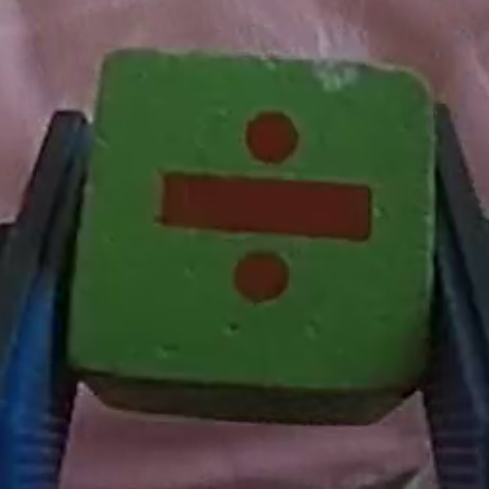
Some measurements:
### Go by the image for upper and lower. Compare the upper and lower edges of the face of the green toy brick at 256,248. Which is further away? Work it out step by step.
Normal (right, down, forward): (0.02, -0.24, -0.97)
Result: upper

